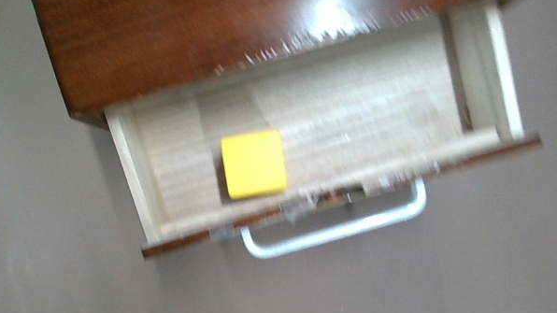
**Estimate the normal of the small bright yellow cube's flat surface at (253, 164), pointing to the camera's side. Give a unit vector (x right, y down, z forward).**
[0.03, -0.06, -1.00]

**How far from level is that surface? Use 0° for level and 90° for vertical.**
0 degrees.

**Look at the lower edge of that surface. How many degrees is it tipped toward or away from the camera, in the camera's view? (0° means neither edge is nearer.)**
2 degrees toward the camera.

